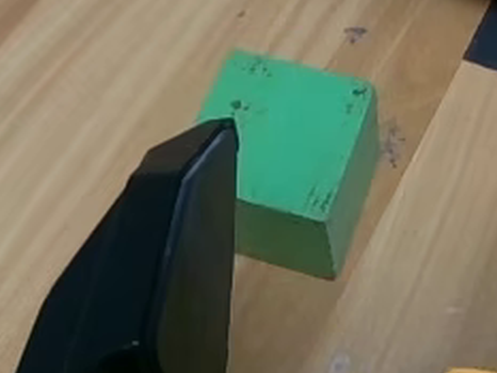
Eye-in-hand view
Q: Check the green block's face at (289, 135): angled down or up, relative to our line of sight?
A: up
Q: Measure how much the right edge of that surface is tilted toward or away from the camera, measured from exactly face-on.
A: toward the camera by 6°
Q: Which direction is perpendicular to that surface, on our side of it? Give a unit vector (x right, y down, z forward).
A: [-0.13, -0.42, -0.90]
